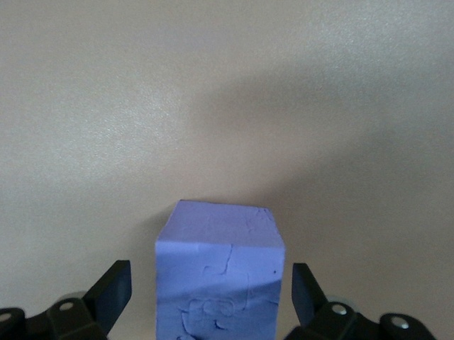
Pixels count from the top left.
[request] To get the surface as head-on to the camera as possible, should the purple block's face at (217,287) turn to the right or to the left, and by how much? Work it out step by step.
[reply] Normal (right, down, forward): x=0.01, y=0.19, z=-0.98
Result: turn it 2 degrees to the right
